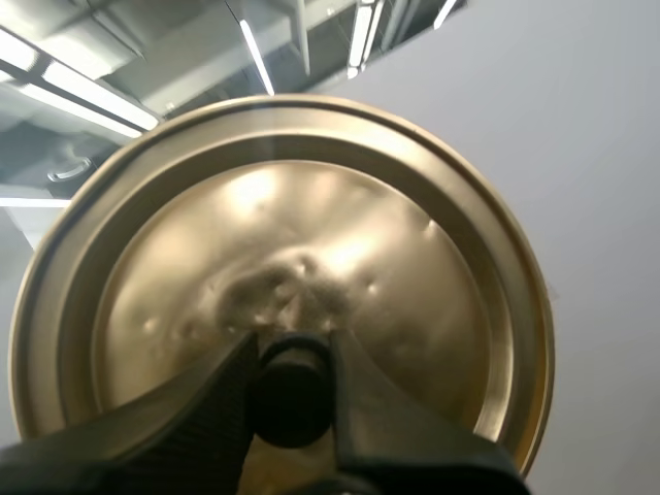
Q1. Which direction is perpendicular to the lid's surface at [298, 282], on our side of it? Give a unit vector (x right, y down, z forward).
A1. (0.01, 0.01, -1.00)

